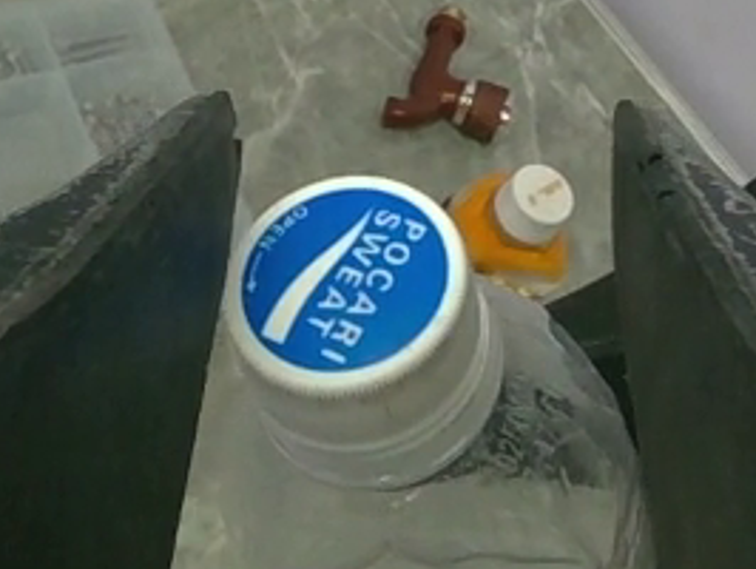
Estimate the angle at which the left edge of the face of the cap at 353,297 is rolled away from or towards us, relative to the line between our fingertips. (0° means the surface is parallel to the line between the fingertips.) away by 6°
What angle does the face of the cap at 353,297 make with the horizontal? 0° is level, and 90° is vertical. 30°
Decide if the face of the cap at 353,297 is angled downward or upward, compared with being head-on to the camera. up
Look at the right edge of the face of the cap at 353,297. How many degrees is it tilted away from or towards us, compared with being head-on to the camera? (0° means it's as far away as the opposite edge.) towards by 12°
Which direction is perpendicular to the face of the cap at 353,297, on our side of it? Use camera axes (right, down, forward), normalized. (-0.17, -0.43, -0.89)
